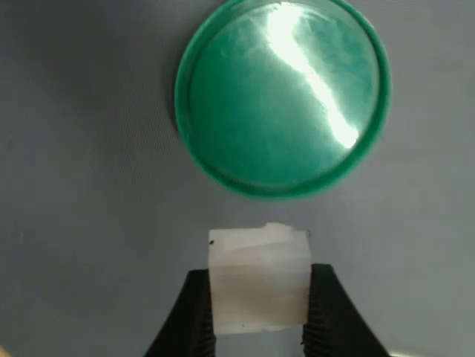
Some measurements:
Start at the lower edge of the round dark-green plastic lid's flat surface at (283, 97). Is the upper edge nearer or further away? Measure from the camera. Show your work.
Normal (right, down, forward): x=0.05, y=0.39, z=-0.92
Result: Nearer
